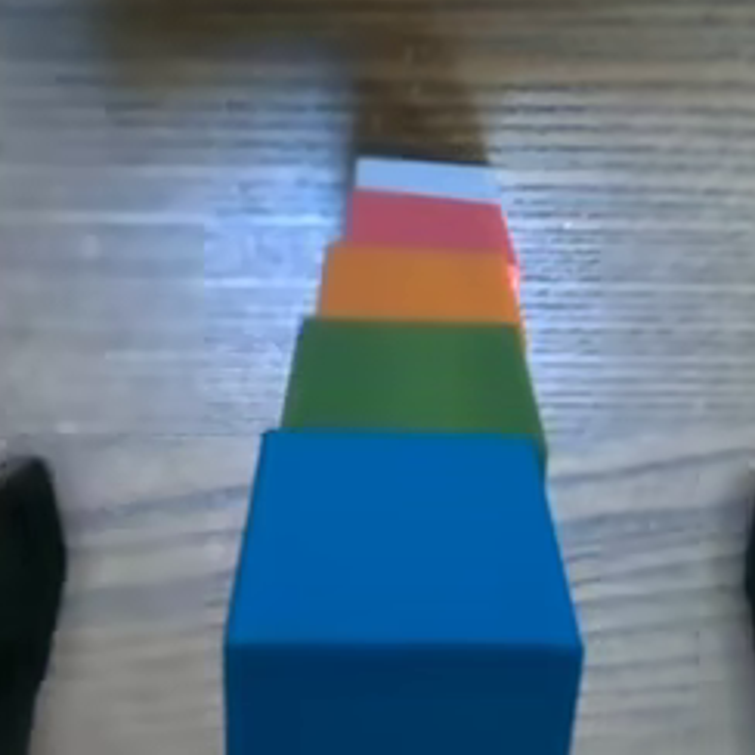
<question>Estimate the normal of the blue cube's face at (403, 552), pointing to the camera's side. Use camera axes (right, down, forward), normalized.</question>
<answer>[0.01, -0.86, -0.52]</answer>
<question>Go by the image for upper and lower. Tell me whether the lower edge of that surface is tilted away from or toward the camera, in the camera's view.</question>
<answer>Toward.</answer>
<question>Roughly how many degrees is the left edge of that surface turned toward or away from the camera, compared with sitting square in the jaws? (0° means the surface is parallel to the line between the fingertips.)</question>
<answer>0 degrees.</answer>
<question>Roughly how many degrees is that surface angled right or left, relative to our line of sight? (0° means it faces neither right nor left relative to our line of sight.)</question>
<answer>2 degrees right.</answer>
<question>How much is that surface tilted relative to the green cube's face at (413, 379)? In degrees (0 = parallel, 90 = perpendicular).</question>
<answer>5 degrees.</answer>
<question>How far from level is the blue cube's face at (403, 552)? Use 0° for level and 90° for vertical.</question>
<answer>88 degrees.</answer>
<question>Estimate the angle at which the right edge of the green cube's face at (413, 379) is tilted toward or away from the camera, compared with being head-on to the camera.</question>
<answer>2 degrees away.</answer>
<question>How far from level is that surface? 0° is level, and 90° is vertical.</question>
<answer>83 degrees.</answer>
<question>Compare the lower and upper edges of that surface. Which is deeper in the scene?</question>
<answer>Upper.</answer>
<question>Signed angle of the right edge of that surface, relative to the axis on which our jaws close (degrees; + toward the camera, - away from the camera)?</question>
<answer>0</answer>
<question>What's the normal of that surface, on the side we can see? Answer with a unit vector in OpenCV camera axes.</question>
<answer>[0.01, -0.81, -0.58]</answer>
